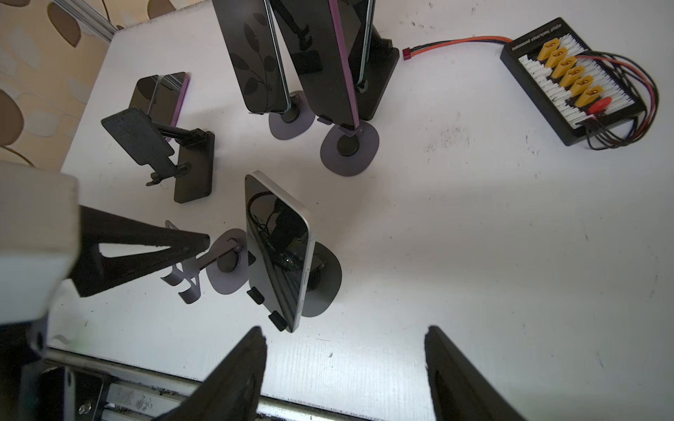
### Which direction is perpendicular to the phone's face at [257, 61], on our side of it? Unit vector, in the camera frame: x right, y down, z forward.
[-0.33, 0.61, -0.72]

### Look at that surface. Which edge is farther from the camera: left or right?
left

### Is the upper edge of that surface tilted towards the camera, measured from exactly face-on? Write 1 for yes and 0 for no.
1

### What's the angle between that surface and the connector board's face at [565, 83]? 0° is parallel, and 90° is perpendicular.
53°

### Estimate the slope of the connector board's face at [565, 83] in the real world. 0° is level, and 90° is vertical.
0°

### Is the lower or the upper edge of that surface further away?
upper

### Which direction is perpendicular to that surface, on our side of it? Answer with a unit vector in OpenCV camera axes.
[-0.31, -0.27, -0.91]

